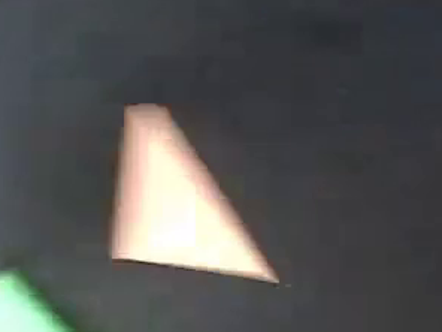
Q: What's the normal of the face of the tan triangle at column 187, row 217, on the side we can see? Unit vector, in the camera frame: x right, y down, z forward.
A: [0.31, 0.11, -0.94]
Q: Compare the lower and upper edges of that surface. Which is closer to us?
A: Upper
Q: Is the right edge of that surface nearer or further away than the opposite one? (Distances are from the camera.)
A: Further away
